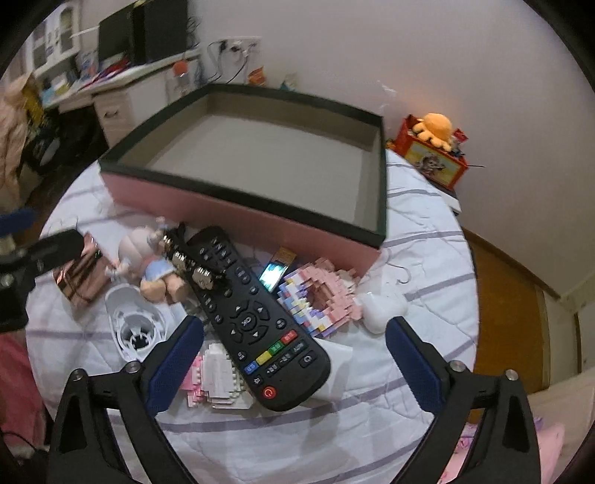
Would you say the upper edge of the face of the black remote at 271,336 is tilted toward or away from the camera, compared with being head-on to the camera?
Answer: Away from the camera.
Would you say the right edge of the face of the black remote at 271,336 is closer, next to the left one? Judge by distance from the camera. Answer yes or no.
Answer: Yes.
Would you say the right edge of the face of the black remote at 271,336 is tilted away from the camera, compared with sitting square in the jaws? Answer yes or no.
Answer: No.
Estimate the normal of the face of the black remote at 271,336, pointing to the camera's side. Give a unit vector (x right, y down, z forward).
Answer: [-0.23, -0.57, -0.79]
